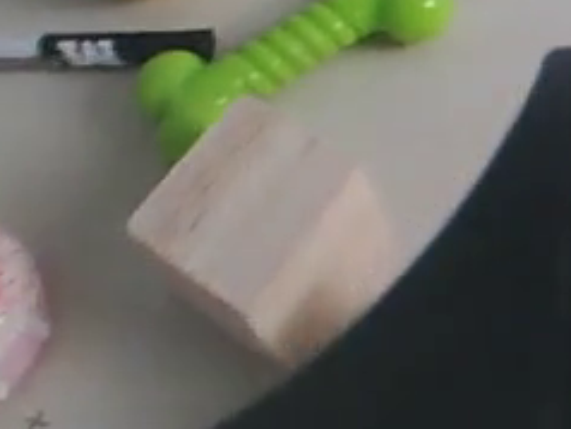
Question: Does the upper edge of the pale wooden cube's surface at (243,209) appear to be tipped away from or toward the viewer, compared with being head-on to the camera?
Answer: away

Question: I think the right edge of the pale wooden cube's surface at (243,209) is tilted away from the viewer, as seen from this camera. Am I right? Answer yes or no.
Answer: no

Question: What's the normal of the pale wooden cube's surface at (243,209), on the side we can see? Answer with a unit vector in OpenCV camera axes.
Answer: [-0.16, -0.45, -0.88]

